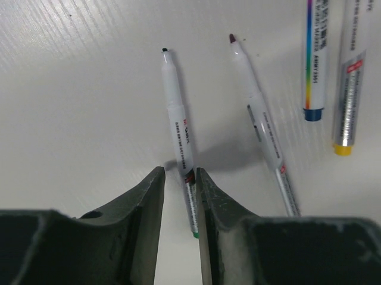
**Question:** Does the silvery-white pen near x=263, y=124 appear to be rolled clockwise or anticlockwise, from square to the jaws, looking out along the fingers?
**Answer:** Anticlockwise.

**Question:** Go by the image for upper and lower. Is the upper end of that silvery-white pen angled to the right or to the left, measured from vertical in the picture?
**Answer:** To the left.

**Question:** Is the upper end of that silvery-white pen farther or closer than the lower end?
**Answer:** Closer.

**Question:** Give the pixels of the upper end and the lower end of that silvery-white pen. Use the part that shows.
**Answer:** x=230, y=34 and x=295, y=216

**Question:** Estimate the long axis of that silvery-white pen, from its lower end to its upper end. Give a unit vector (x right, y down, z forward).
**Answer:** [-0.41, -0.85, -0.32]

